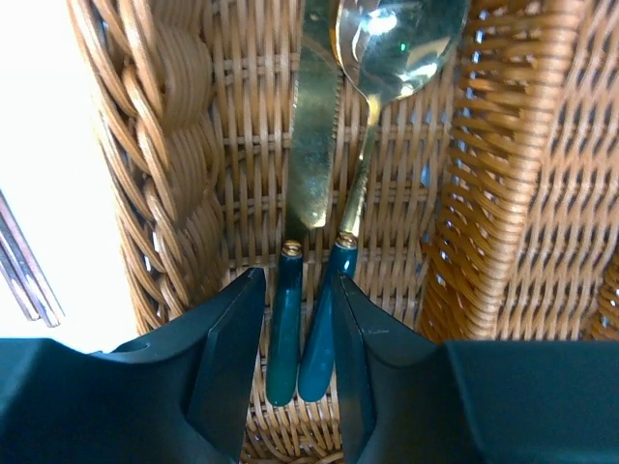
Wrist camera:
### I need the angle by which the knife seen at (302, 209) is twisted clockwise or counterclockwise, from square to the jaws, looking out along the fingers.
10° clockwise

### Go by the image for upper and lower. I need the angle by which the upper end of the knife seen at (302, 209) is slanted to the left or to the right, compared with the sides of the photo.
8° to the right

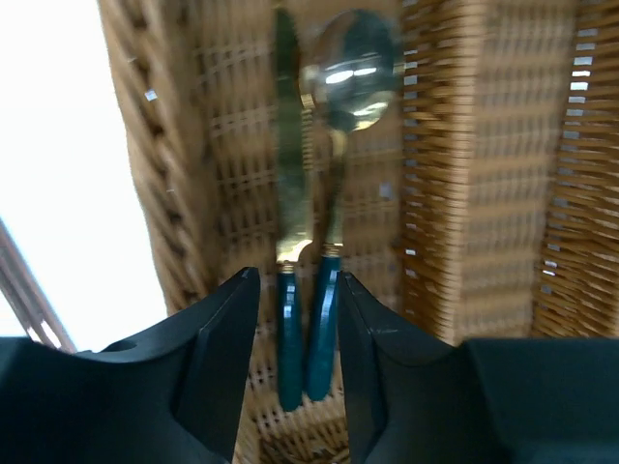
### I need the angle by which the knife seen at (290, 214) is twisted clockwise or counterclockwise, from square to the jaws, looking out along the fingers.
1° clockwise

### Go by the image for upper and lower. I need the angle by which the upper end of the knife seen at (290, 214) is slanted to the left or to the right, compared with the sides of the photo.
0°

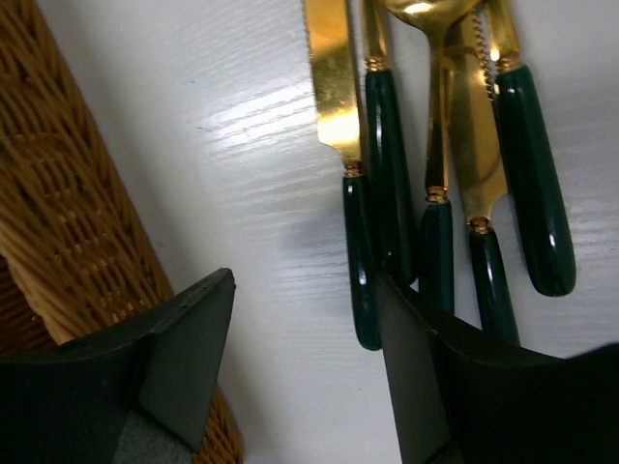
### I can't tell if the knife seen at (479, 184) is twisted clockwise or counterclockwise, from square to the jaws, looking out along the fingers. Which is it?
Counterclockwise

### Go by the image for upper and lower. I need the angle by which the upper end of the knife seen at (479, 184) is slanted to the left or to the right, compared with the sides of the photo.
6° to the left

